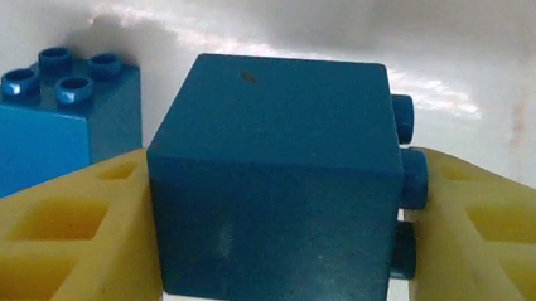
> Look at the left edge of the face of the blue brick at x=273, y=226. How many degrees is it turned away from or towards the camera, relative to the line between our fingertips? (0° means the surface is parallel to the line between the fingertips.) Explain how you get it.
Normal (right, down, forward): [-0.10, 0.59, -0.80]
Line between the fingertips: [1.00, 0.01, -0.03]
Result: away by 4 degrees
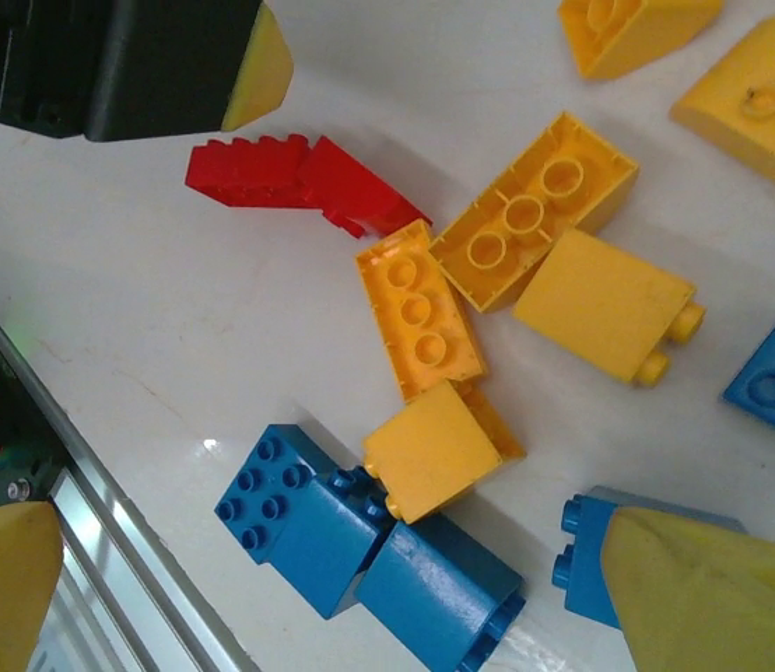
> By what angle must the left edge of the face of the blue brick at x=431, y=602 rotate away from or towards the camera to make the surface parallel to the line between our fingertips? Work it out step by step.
Normal (right, down, forward): [-0.42, -0.15, -0.90]
Line between the fingertips: [0.99, 0.01, 0.10]
Result: turn it towards the camera by 31 degrees
